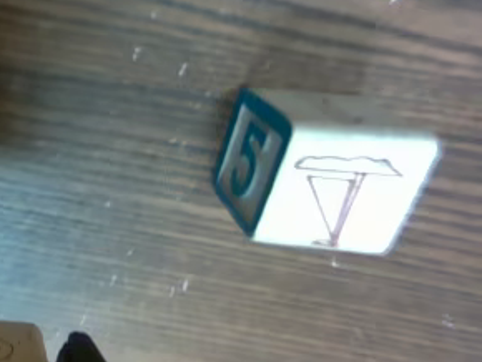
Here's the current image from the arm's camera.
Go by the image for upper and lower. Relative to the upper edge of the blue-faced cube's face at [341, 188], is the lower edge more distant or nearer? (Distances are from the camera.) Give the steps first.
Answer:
Normal (right, down, forward): [0.35, 0.44, -0.83]
Result: more distant
